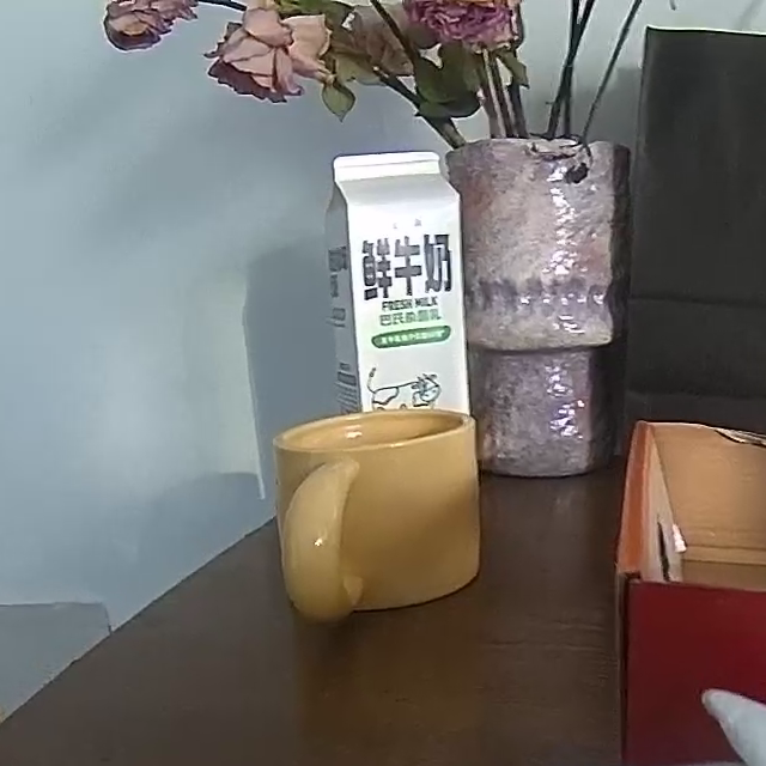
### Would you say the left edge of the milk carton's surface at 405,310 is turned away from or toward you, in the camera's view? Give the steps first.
Normal (right, down, forward): x=0.26, y=0.08, z=-0.96
Result: toward me

